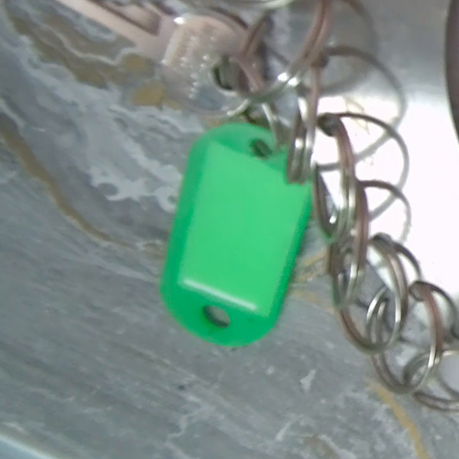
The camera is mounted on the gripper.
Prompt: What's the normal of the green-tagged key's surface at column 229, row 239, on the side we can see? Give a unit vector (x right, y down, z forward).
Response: [-0.59, 0.34, -0.73]

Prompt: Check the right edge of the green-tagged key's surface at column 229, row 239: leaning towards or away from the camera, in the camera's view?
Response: towards

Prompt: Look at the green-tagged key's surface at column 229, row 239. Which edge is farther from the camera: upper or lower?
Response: lower

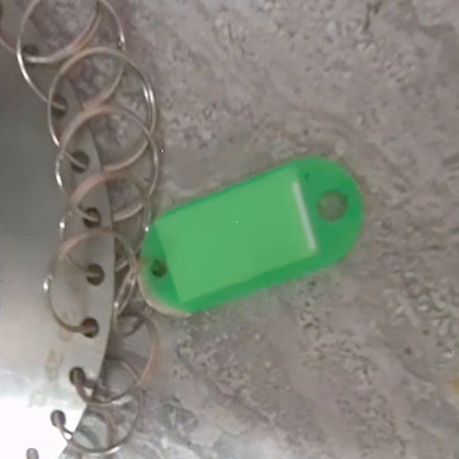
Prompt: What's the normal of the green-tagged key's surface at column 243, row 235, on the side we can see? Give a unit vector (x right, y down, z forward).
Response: [-0.05, -0.02, -1.00]

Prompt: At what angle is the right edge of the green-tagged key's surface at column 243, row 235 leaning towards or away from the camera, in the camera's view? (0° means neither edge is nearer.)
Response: towards by 2 degrees

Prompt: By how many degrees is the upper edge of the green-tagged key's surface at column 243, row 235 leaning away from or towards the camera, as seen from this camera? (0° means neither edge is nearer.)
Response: 0 degrees

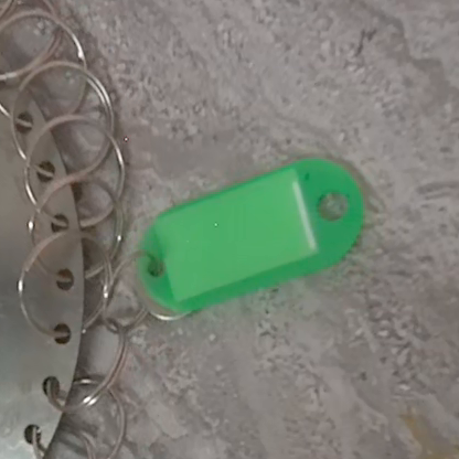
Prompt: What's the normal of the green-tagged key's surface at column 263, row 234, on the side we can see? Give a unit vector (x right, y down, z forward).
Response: [-0.06, -0.19, -0.98]

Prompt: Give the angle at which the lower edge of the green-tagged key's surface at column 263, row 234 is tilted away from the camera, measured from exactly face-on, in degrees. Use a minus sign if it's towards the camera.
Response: -11

